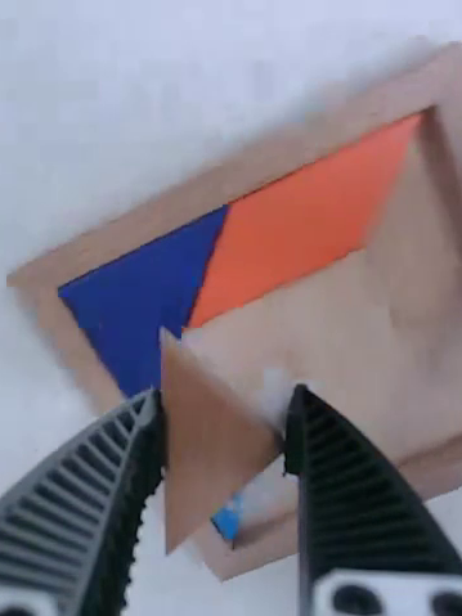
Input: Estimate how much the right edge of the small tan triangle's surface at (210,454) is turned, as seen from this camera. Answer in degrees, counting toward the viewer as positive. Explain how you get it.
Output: Normal (right, down, forward): [0.20, 0.33, -0.92]
Result: -12
